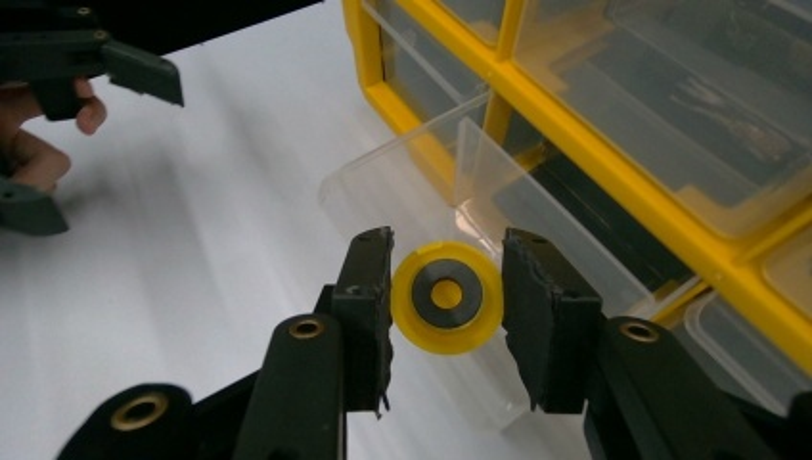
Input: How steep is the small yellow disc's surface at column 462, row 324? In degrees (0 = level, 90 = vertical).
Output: 19°
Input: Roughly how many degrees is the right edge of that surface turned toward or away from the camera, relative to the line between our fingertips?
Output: 1° toward the camera
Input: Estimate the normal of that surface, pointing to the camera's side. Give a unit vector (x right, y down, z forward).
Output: [-0.01, -0.20, -0.98]
